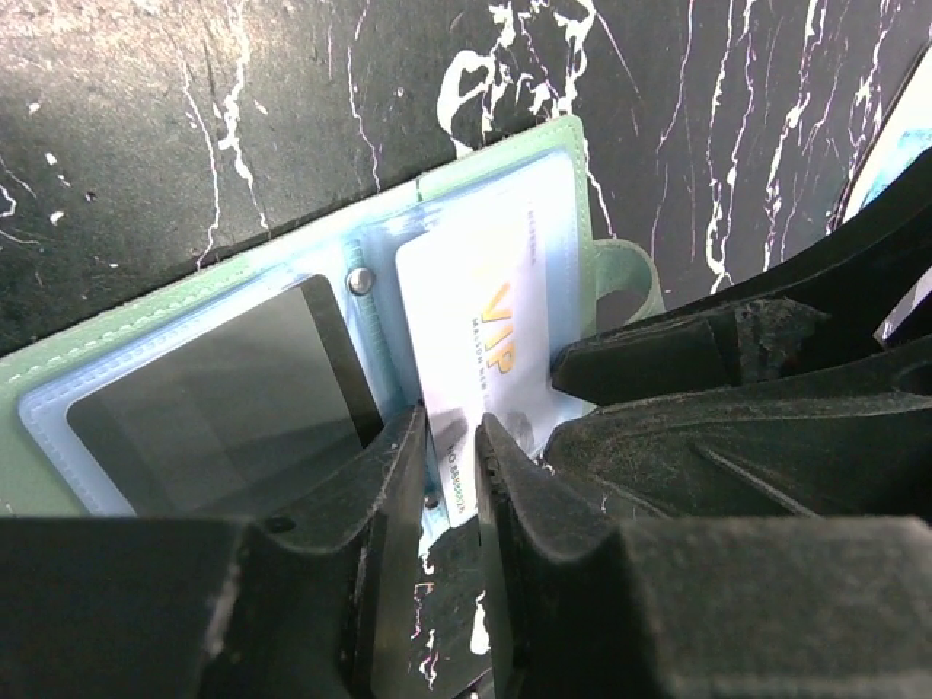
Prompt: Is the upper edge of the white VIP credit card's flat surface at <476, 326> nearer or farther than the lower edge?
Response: Nearer.

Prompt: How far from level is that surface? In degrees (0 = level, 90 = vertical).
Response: 3 degrees.

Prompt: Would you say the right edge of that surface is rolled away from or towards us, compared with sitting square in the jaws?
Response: Away from us.

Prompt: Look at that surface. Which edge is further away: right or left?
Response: The right edge.

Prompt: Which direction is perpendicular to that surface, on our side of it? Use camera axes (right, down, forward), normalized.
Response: x=0.68, y=0.30, z=-0.67

